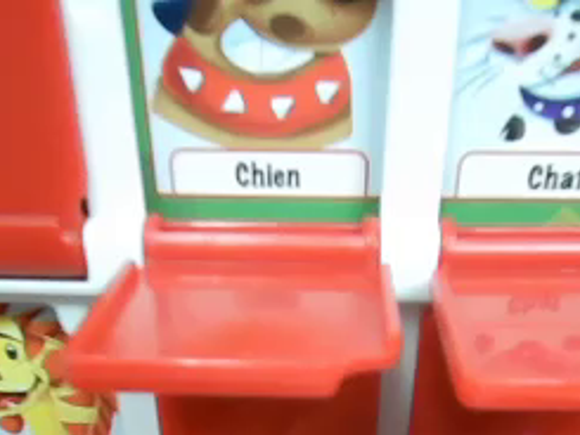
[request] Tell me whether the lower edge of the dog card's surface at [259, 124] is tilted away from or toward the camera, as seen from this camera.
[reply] Away.
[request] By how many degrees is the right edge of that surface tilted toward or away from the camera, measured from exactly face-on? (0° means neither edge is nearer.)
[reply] Toward by 6°.
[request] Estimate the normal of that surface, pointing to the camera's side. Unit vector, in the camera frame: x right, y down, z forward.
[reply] [-0.07, 0.31, -0.95]
